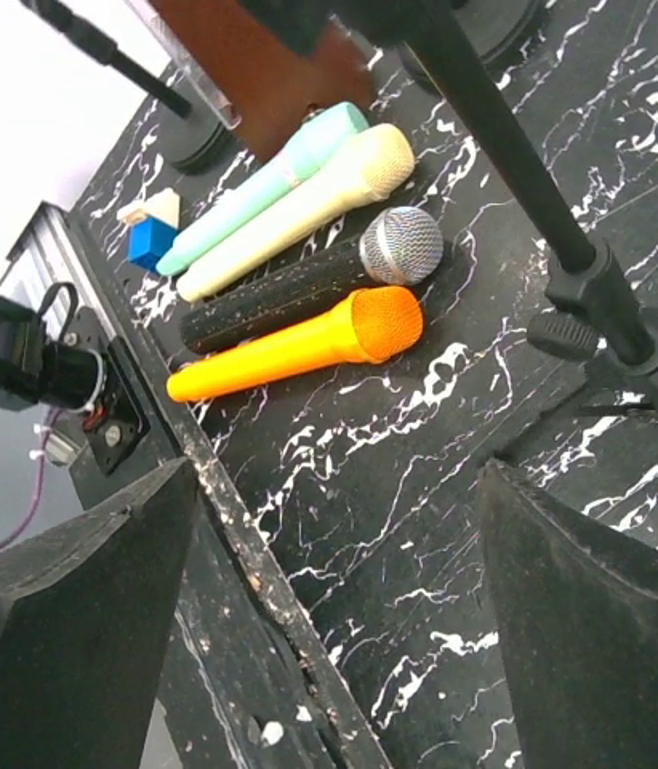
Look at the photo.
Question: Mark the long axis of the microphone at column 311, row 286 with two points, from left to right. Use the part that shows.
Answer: column 183, row 342 and column 440, row 230

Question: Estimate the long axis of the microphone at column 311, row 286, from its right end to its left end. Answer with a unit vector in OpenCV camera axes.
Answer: x=-0.76, y=0.23, z=0.61

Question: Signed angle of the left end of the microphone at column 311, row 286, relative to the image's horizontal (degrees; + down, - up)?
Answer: 23

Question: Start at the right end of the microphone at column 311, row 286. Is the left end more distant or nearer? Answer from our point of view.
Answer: More distant.

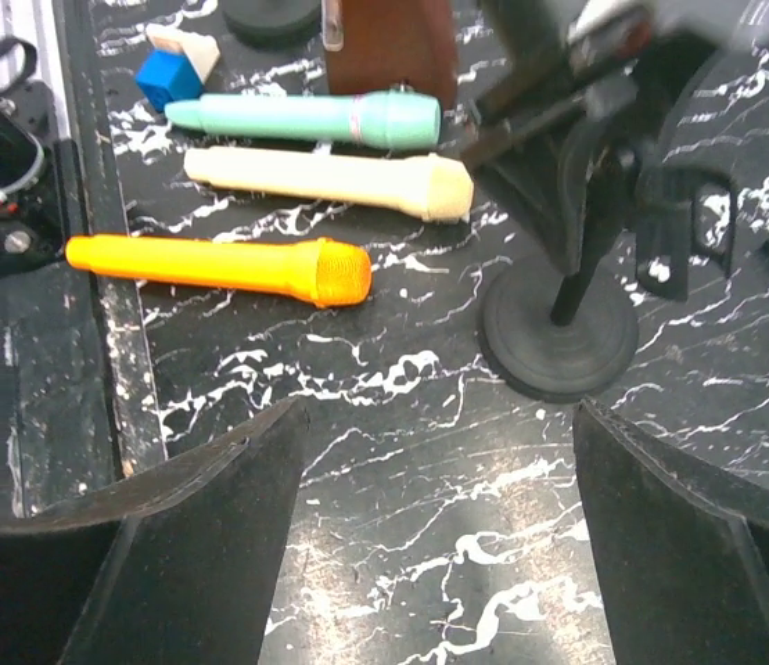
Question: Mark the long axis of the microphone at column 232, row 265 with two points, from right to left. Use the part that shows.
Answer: column 371, row 277 and column 65, row 252

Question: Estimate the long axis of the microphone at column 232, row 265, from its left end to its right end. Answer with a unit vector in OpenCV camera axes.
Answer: x=0.96, y=0.10, z=-0.28

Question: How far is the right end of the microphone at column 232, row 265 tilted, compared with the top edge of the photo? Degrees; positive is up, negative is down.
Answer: -5

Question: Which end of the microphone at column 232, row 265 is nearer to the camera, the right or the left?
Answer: The right end.

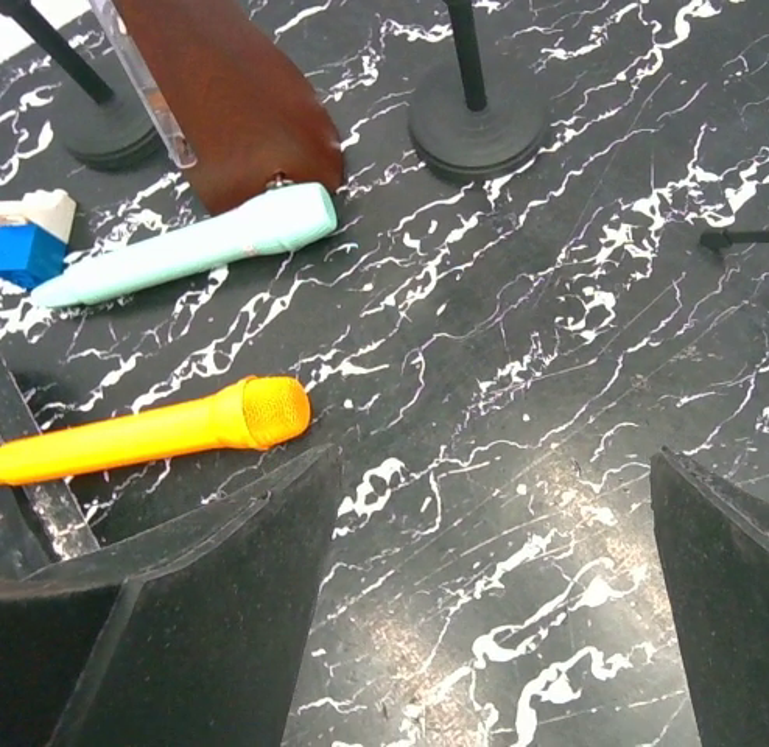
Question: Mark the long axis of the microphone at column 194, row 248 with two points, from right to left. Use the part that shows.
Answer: column 332, row 202 and column 33, row 302

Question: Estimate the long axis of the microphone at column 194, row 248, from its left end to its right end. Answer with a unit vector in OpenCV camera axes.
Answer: x=0.93, y=-0.29, z=-0.24

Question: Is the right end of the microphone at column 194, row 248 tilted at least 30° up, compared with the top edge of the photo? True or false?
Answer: False.

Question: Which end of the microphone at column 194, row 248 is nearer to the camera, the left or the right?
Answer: The right end.

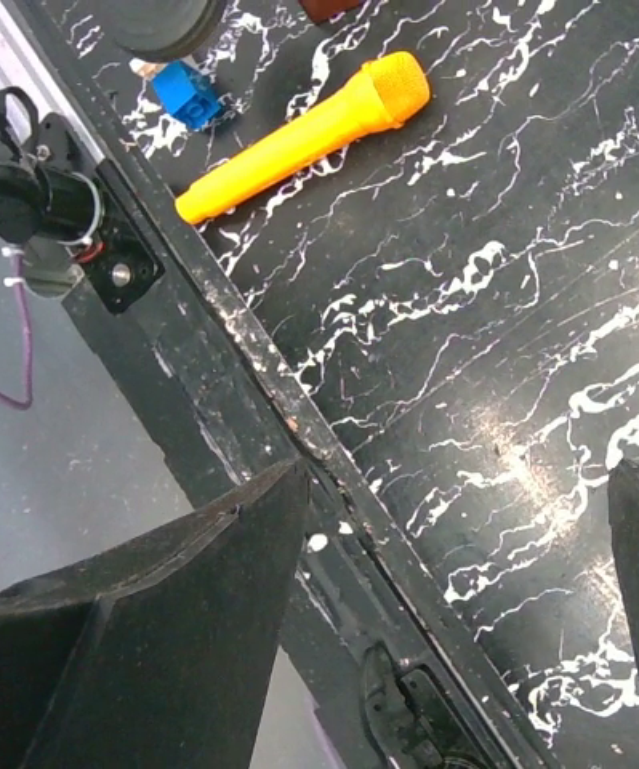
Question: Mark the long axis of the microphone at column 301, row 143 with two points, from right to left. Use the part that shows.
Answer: column 423, row 72 and column 180, row 215

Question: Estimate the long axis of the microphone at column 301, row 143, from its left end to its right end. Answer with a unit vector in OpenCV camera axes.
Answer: x=0.77, y=-0.31, z=-0.56

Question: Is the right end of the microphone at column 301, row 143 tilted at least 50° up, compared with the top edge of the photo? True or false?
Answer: False.

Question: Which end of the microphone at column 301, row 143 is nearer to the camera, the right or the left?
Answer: The right end.

